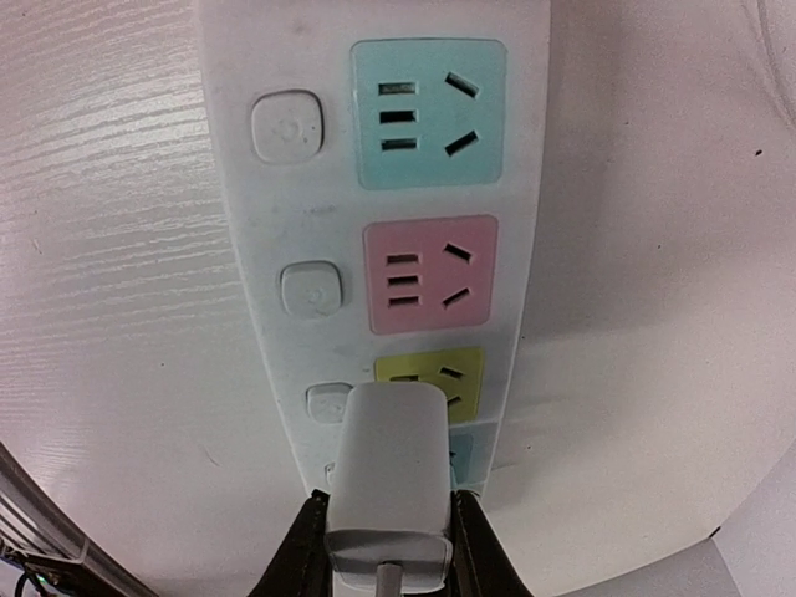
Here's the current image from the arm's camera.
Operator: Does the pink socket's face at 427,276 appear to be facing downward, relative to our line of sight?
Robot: Yes.
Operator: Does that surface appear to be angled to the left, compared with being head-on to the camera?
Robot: No.
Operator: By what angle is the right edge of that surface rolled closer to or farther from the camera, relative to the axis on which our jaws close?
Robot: 6° farther from the camera.
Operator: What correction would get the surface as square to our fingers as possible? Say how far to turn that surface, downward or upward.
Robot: Turn it 7° upward.
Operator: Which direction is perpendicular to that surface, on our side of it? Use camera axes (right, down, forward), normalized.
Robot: (0.14, 0.54, -0.83)
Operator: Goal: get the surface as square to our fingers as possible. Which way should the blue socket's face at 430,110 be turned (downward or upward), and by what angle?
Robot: Turn it 7° upward.
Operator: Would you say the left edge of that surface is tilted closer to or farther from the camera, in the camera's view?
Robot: Closer to the camera.
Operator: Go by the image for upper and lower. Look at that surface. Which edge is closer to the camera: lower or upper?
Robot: The upper edge.
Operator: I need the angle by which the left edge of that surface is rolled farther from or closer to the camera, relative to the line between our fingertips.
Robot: 6° closer to the camera.
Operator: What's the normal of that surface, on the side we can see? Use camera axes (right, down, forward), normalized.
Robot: (0.14, 0.54, -0.83)
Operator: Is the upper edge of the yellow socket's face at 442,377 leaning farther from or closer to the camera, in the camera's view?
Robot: Closer to the camera.
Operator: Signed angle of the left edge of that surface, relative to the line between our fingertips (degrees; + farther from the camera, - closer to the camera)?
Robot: -7
